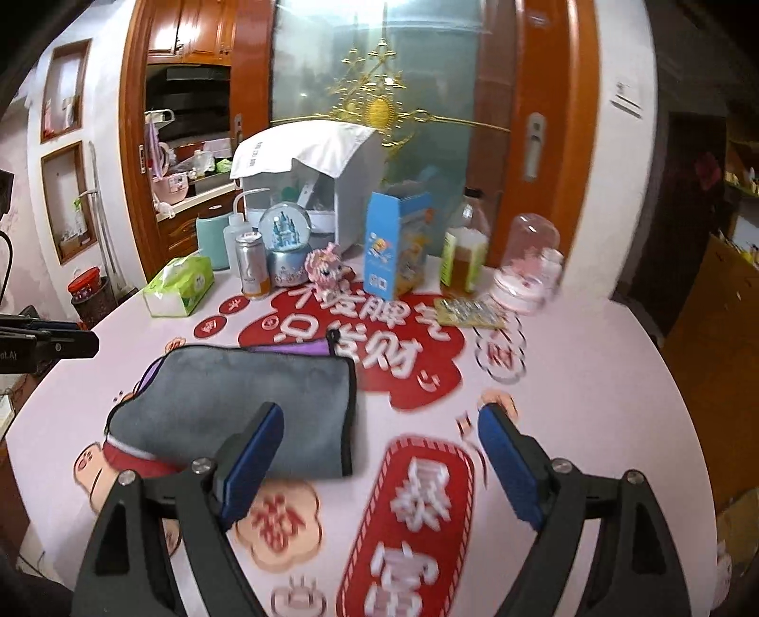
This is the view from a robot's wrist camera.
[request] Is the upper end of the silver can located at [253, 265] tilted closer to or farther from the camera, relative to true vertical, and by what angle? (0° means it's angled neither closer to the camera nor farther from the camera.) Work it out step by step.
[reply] Ends: upper [247, 232]; lower [259, 298]
Axis, lower to upper (right, down, forward): (0.00, -0.88, -0.48)
Up: (0.04, -0.83, -0.56)
Result: 6° farther from the camera
